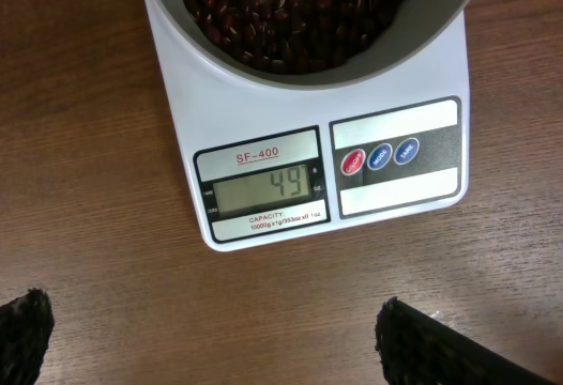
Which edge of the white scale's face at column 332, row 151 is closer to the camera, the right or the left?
The left edge
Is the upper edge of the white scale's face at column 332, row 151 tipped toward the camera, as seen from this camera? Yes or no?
Yes
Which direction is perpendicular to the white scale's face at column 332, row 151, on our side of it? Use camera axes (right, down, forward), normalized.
[0.16, 0.28, -0.95]
